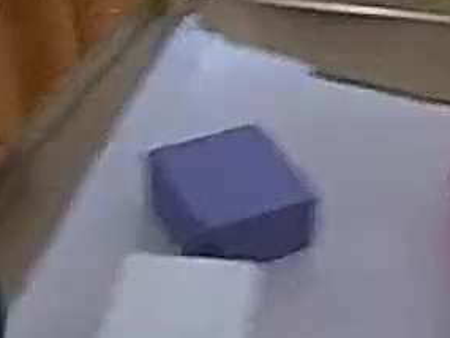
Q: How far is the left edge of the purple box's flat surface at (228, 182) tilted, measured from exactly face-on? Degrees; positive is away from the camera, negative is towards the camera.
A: -3
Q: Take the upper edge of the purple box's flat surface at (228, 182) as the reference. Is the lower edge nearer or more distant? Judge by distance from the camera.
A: nearer
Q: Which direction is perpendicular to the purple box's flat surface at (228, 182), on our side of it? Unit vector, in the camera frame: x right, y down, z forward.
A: x=0.04, y=-0.77, z=-0.64
